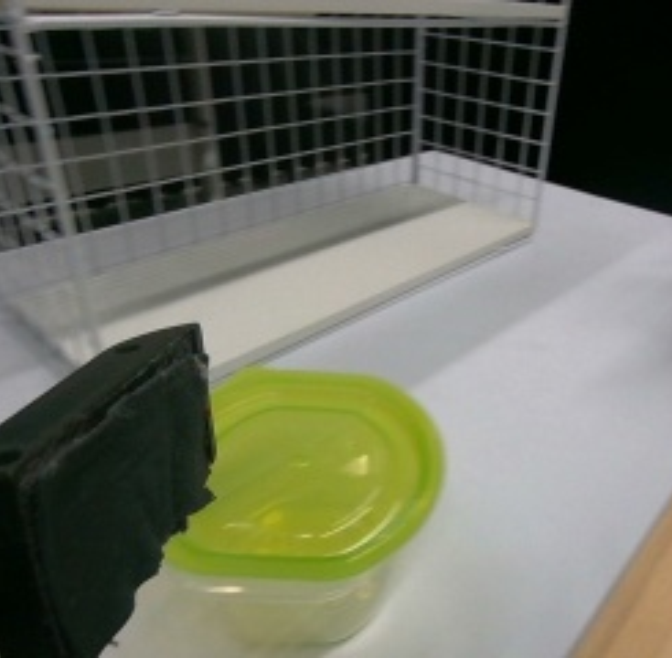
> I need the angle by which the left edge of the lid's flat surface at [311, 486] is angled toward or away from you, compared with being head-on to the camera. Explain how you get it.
Normal (right, down, forward): x=-0.02, y=-0.87, z=-0.49
Result: Away by 5 degrees
